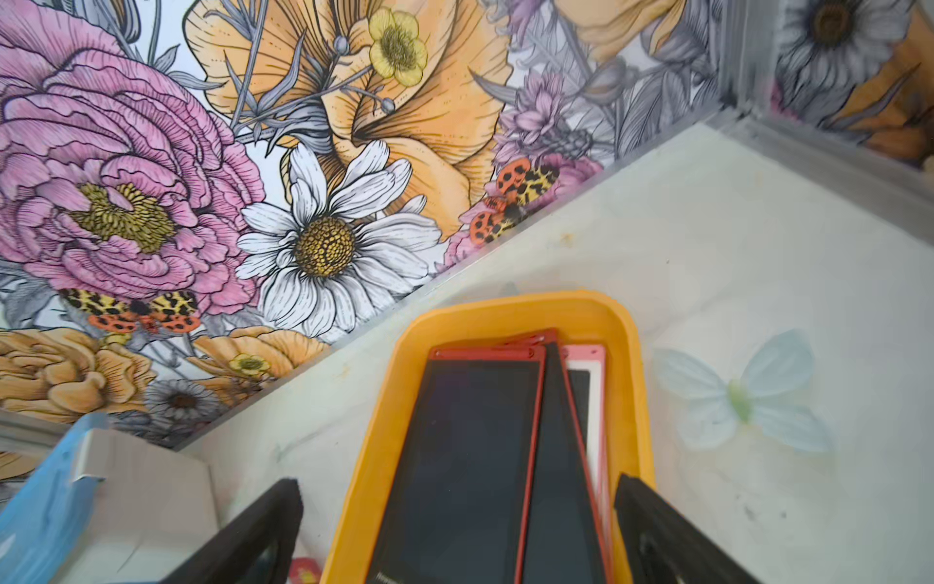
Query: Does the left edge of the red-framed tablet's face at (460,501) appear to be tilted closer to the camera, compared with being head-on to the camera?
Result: no
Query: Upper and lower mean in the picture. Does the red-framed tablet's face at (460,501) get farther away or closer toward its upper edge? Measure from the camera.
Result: farther away
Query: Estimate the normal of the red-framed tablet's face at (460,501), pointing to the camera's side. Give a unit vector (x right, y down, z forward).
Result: [-0.48, -0.60, -0.64]
